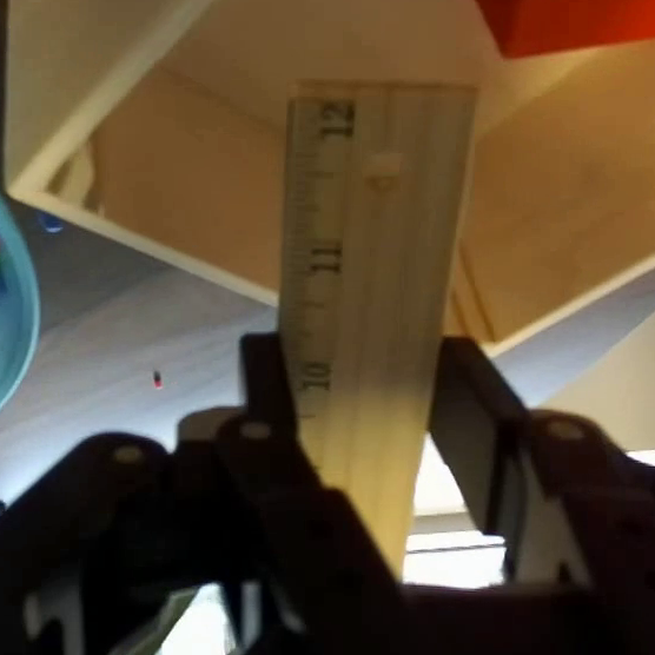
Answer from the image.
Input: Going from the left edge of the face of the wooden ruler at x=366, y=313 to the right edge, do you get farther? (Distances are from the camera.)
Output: yes
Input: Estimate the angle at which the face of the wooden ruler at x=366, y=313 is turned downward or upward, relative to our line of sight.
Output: 28 degrees down
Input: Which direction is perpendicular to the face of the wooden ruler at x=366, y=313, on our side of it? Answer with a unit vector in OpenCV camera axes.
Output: x=0.12, y=0.48, z=-0.87
